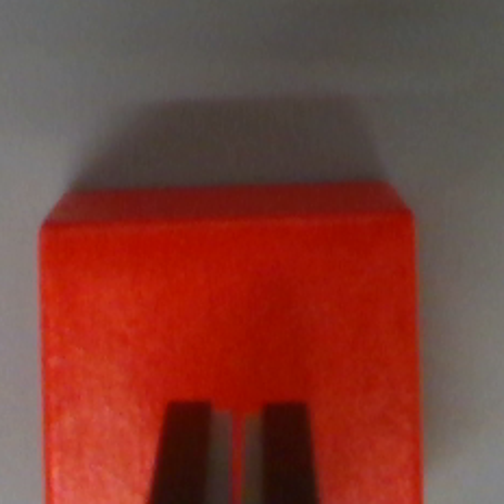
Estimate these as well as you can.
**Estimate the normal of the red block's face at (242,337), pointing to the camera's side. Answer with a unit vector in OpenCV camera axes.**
x=0.02, y=0.20, z=-0.98

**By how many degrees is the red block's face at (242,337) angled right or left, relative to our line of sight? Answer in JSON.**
{"direction": "right", "degrees": 1}

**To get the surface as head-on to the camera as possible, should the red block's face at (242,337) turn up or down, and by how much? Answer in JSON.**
{"turn": "up", "degrees": 15}

